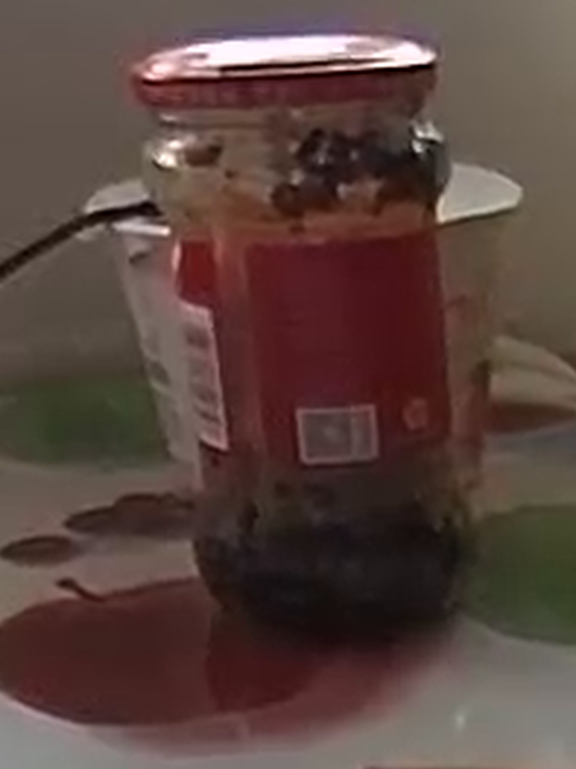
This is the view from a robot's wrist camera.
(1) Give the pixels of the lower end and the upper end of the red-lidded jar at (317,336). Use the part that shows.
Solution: (330,641) and (294,34)
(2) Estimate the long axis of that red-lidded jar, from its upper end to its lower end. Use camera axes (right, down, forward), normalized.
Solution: [0.04, 0.96, 0.28]
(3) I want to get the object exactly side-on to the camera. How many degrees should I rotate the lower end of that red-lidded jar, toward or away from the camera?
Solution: Turn it toward the camera by 15 deg.
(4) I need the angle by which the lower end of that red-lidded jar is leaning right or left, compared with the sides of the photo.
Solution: Right by 3 deg.
